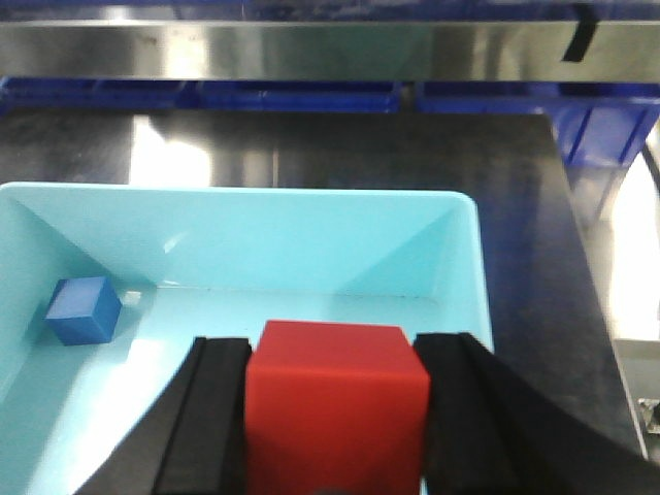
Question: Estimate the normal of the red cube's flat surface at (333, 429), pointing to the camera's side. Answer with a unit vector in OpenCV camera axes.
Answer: [0.06, 0.31, -0.95]

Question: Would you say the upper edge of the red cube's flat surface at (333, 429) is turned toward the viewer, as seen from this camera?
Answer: Yes.

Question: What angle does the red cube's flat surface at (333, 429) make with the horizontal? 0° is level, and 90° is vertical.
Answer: 60 deg.

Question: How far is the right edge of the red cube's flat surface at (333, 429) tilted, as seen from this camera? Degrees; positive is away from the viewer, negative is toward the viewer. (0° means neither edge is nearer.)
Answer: 5

